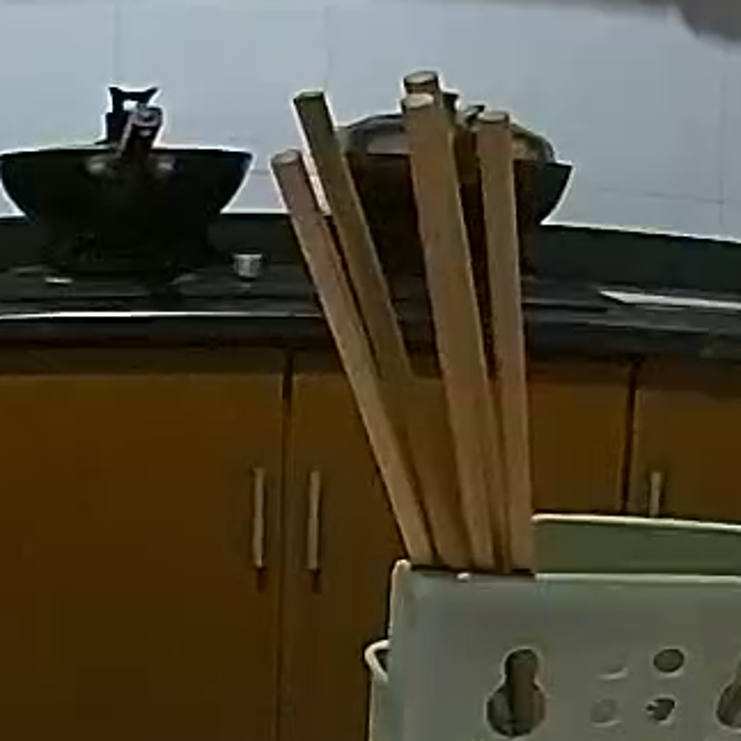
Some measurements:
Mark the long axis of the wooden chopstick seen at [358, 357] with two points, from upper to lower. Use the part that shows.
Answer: [286, 152] and [425, 564]
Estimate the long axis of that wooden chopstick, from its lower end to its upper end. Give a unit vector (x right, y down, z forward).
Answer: x=-0.26, y=-0.83, z=-0.49
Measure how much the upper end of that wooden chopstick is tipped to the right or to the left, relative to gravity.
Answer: To the left by 20°.
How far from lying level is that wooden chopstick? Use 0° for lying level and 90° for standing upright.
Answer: 60°.
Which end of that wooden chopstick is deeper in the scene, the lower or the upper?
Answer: The lower end.
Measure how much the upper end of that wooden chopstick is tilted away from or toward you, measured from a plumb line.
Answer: Toward me by 25°.
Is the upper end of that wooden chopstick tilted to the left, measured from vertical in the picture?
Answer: Yes.
